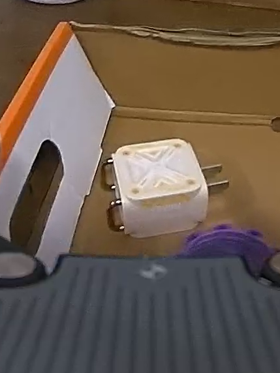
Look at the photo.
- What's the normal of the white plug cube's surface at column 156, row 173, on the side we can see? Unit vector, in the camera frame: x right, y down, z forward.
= x=-0.02, y=-0.65, z=-0.76
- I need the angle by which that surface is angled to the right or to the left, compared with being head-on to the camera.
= 0 deg
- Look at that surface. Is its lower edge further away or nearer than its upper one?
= nearer
